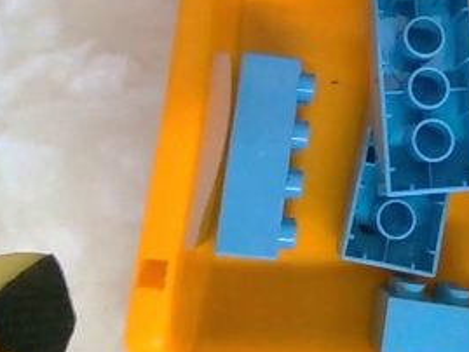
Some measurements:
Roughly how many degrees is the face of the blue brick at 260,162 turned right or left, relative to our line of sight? 0 degrees
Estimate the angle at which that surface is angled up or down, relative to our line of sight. up by 2 degrees
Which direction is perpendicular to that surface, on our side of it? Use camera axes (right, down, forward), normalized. [-0.04, -0.02, -1.00]
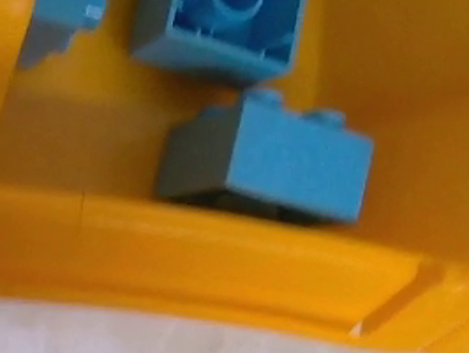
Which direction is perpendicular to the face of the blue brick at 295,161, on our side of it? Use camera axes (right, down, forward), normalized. [0.53, -0.13, -0.84]
